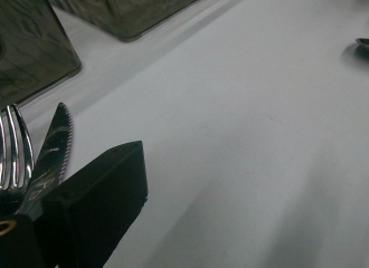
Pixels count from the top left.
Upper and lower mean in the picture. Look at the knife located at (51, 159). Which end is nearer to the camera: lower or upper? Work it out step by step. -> Ends: lower (28, 219); upper (70, 105)
Axis, upper to lower (right, down, forward): x=0.01, y=0.79, z=-0.61
Result: lower
